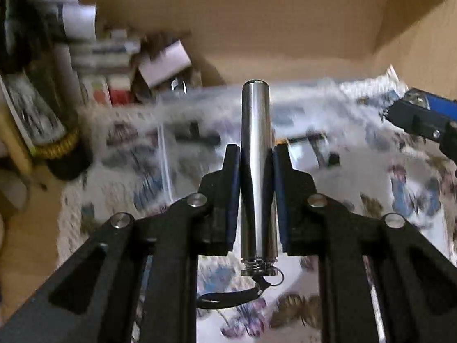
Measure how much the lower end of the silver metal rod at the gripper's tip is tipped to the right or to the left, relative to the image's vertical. 1 deg right
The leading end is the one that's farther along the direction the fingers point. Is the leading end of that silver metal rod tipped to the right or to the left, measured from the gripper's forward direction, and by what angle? 1 deg left
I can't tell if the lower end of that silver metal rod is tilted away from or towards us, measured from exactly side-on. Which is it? towards
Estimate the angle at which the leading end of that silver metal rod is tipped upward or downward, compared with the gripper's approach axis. 33 deg up
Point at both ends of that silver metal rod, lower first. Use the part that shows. (259, 275) and (254, 80)
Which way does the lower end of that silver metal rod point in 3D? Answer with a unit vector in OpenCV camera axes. [-0.04, 0.92, -0.39]
